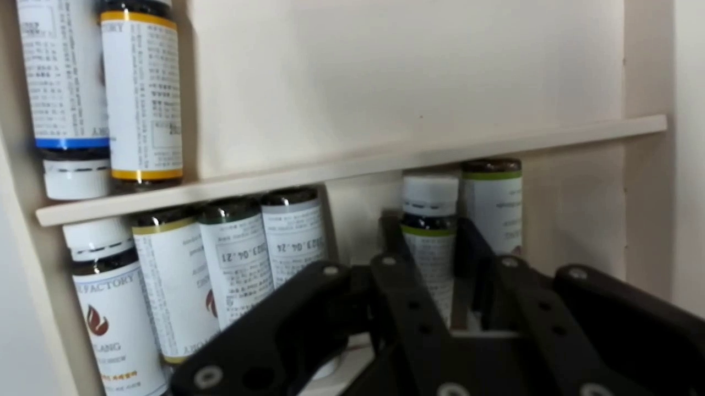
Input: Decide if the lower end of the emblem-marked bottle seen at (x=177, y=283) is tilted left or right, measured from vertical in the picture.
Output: right
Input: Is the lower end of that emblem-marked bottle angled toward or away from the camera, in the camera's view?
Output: away
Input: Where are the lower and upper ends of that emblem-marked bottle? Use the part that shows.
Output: (x=189, y=360) and (x=166, y=208)
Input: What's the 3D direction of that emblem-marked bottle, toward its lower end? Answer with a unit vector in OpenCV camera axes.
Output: x=0.08, y=0.98, z=0.16
